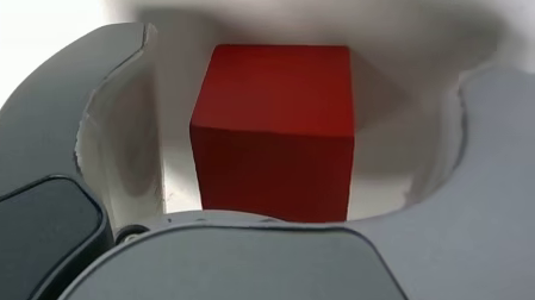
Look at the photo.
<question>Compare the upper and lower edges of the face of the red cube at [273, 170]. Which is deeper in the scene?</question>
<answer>the lower edge</answer>
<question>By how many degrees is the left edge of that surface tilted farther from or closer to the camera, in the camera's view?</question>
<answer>5 deg farther from the camera</answer>
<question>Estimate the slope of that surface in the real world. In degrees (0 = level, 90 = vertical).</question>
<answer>4 deg</answer>
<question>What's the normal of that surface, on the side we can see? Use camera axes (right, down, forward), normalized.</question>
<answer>[-0.07, 0.65, -0.76]</answer>
